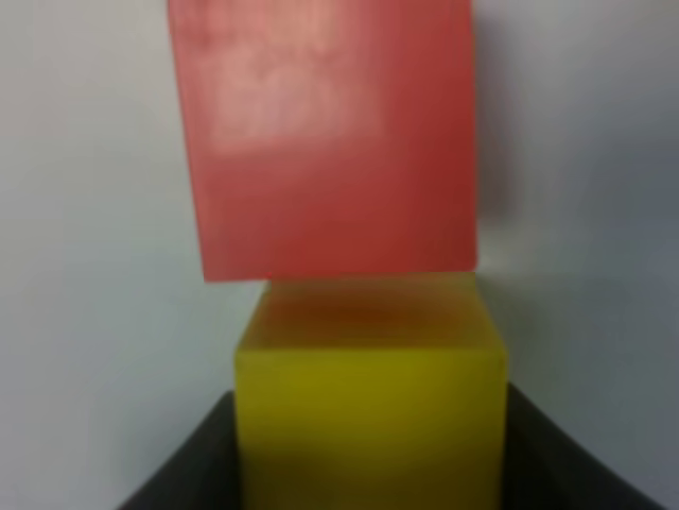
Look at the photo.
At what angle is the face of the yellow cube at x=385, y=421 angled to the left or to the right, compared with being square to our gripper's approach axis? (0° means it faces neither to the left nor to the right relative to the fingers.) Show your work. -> Normal (right, down, forward): x=-0.02, y=0.18, z=-0.98
Fingers: x=-0.03, y=-0.38, z=0.92
Result: 3° to the left
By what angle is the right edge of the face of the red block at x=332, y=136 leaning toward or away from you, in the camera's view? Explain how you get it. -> Normal (right, down, forward): x=-0.08, y=0.30, z=-0.95
Result: 5° toward me
